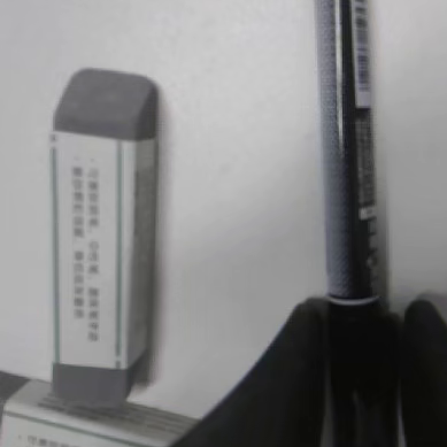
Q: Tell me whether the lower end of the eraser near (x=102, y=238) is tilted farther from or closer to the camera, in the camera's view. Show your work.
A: Ends: lower (x=100, y=407); upper (x=103, y=70)
Axis, upper to lower (right, down, forward): (-0.05, 0.98, 0.21)
Result: farther
